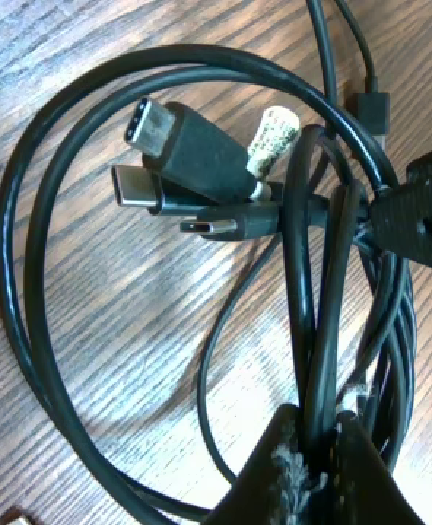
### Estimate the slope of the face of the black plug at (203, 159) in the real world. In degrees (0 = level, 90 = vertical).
13 degrees

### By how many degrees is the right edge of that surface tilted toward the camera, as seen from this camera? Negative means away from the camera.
-33

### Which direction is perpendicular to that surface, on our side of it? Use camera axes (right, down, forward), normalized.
(0.56, 0.18, -0.81)

